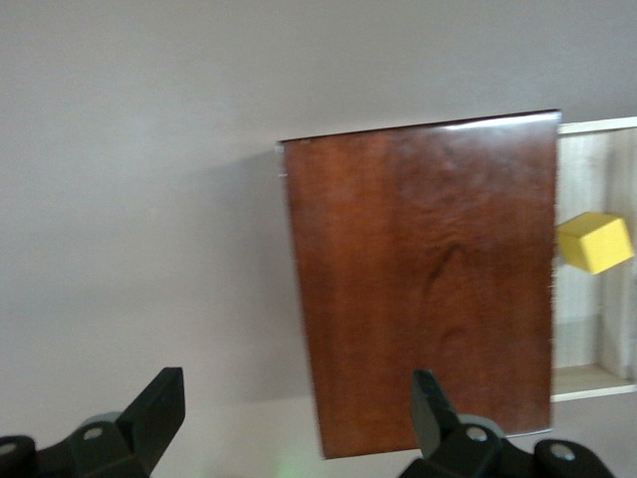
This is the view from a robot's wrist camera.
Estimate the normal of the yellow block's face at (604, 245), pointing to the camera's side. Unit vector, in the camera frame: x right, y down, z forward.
[-0.07, 0.22, -0.97]
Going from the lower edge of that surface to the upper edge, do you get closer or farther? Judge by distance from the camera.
closer
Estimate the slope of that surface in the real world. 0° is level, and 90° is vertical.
5°
